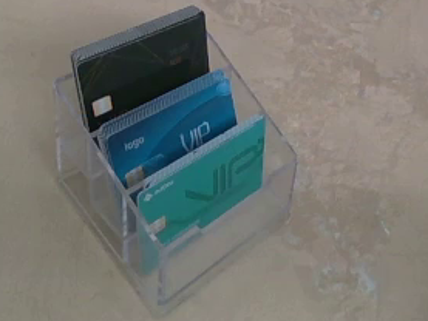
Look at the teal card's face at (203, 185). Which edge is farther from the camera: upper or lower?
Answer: lower
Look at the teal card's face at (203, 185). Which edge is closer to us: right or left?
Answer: left
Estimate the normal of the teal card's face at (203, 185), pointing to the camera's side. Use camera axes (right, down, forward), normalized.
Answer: [0.70, 0.40, -0.58]
